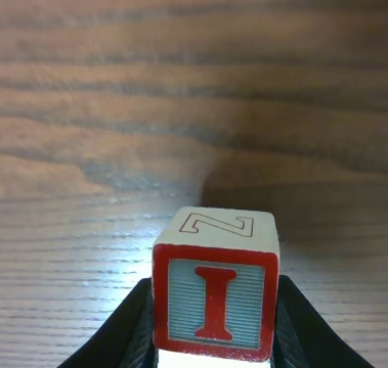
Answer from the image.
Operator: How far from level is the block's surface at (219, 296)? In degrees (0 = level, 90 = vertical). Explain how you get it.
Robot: Normal (right, down, forward): [-0.18, 0.11, -0.98]
Up: [-0.19, 0.11, -0.98]
Result: 0°
